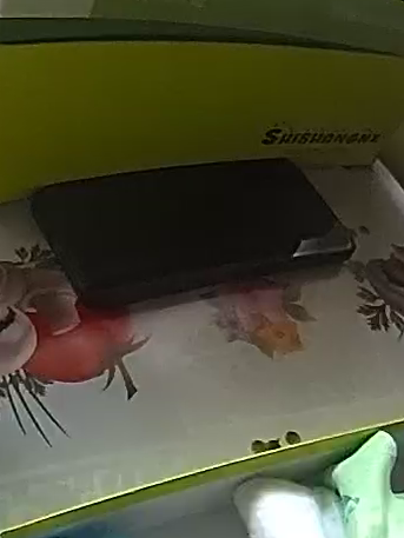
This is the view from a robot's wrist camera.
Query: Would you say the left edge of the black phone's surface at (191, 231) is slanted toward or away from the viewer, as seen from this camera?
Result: toward
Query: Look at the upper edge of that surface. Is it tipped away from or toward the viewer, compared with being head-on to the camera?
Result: away
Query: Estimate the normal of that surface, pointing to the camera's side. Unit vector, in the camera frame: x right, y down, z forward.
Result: [0.33, -0.62, -0.71]
